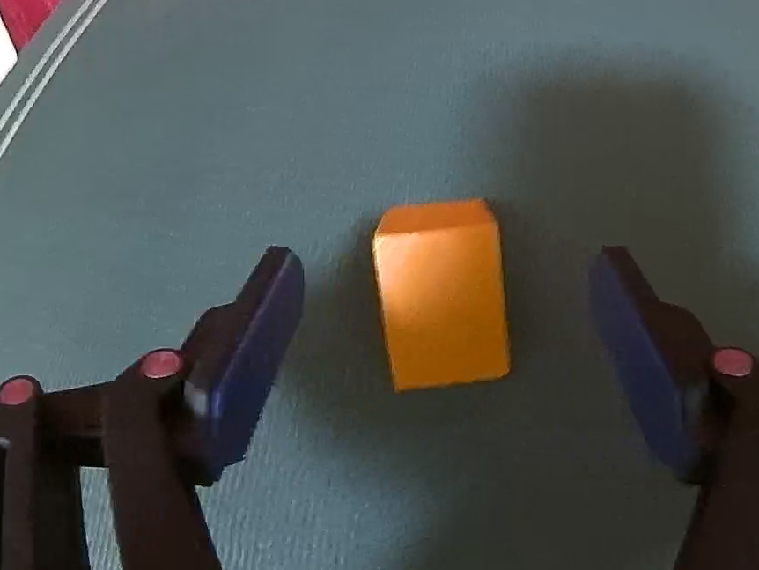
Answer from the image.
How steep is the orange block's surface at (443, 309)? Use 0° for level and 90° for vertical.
48°.
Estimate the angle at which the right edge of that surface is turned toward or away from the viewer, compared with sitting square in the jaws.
2° away.
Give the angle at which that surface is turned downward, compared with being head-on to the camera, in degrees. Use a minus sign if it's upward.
23
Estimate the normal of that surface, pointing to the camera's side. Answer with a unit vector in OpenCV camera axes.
[-0.08, 0.35, -0.93]
